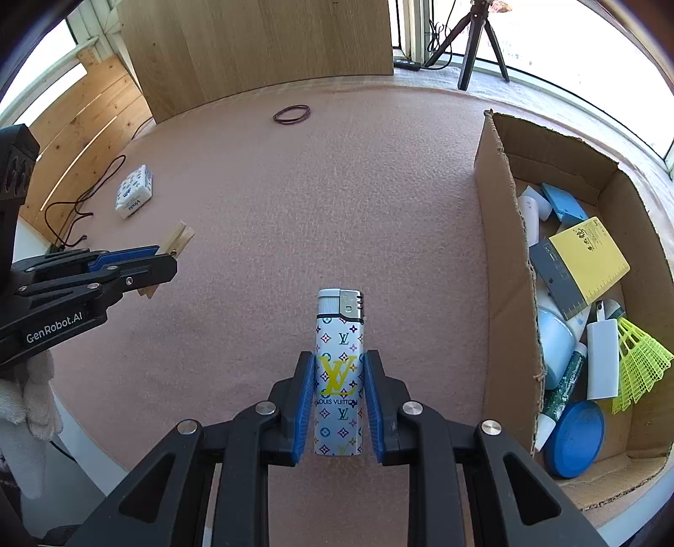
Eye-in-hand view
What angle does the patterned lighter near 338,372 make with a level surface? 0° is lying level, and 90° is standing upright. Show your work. Ends: upper 338,288; lower 338,455
Axis, lower to upper (right, down, forward): [0.01, -0.92, 0.38]
Up: [-0.14, -0.47, -0.87]
Result: 6 degrees
